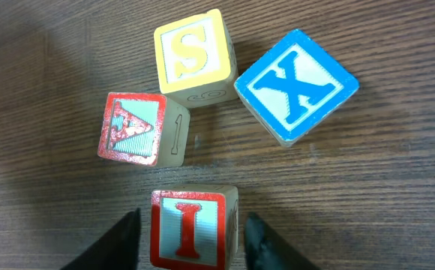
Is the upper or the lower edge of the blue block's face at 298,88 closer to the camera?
The lower edge

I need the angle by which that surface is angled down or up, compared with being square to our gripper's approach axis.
Up by 31°

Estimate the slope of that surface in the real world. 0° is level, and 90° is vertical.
0°

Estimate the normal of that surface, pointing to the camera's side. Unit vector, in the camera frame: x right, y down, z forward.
(-0.23, -0.10, -0.97)

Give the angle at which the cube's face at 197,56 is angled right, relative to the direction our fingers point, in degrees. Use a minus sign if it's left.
-22

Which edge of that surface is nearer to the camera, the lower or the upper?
The lower edge

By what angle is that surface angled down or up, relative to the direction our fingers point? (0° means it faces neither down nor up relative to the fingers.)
Up by 31°

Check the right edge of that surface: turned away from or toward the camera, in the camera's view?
Toward the camera

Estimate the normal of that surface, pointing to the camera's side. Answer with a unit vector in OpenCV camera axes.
(-0.23, -0.10, -0.97)

